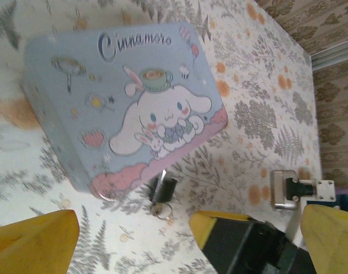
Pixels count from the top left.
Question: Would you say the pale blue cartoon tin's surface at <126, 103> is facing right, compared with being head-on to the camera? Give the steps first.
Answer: Normal (right, down, forward): [0.61, -0.13, -0.78]
Result: yes

